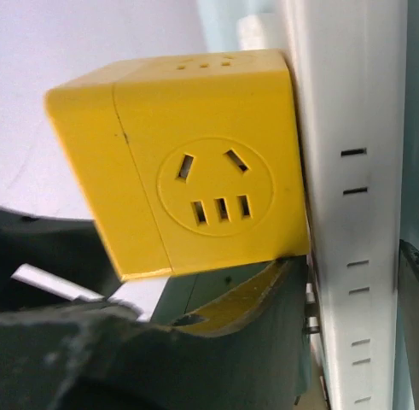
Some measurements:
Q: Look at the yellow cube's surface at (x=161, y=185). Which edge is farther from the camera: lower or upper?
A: Lower.
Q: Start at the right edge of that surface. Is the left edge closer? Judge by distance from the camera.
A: No.
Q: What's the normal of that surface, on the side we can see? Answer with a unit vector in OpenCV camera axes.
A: (-0.10, 0.45, -0.89)
